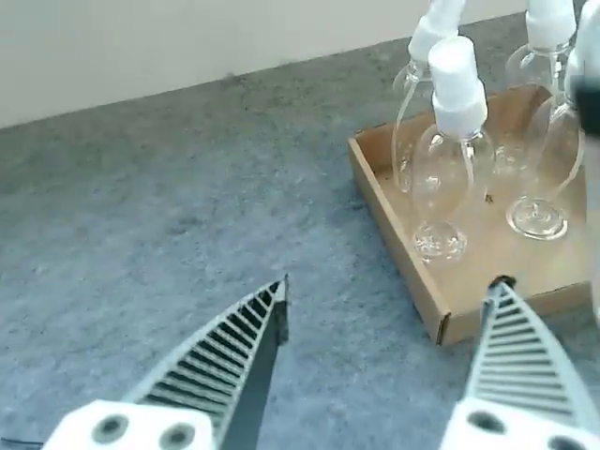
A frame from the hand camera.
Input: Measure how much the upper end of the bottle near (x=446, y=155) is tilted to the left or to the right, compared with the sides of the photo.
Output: Right by 9°.
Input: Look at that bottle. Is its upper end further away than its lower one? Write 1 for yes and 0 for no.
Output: 0
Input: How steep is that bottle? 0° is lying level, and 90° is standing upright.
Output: 79°.
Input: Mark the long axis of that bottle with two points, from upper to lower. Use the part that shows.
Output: (x=465, y=35) and (x=429, y=263)
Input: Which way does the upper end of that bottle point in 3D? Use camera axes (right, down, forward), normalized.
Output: (-0.20, -0.46, -0.86)
